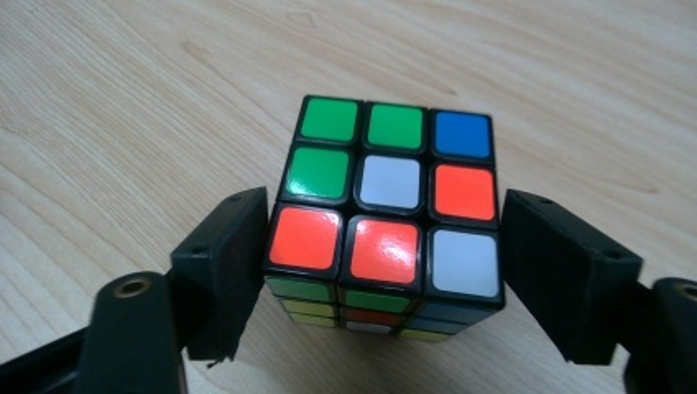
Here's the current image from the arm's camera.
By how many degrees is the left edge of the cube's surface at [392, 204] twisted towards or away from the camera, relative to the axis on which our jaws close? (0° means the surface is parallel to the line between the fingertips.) 0 degrees
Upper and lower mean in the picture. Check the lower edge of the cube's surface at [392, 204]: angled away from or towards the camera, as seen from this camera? Towards
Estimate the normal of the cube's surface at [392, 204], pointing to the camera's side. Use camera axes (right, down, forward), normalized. x=0.00, y=-0.47, z=-0.88
